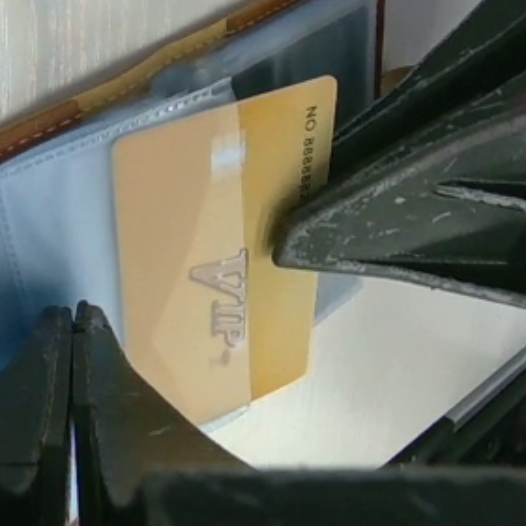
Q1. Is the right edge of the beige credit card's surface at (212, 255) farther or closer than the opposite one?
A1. Farther

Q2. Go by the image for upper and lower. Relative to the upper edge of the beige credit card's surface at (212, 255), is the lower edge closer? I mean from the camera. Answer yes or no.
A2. No

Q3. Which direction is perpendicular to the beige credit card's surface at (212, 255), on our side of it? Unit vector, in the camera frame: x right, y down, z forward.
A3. (0.61, 0.41, -0.68)

